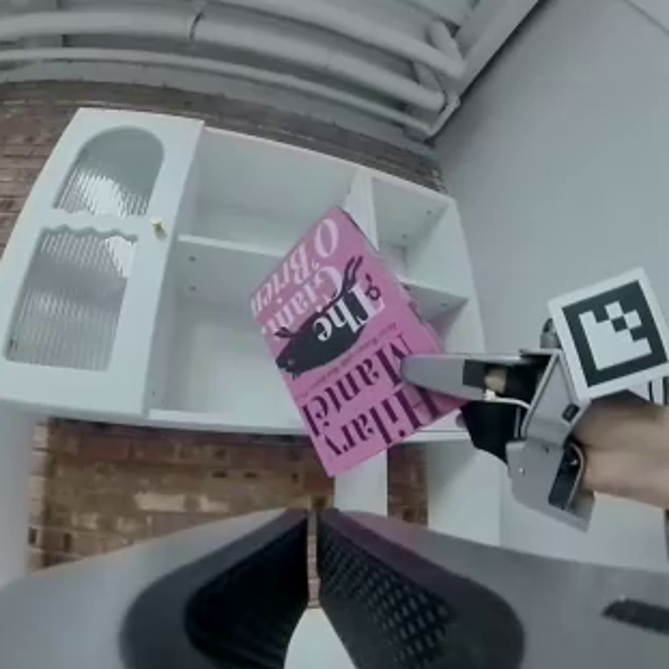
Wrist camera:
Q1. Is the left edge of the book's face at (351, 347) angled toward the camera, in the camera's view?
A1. no

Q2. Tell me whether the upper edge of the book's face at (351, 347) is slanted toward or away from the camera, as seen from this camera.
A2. away

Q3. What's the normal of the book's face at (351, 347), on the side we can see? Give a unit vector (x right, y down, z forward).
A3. [-0.54, -0.17, -0.83]

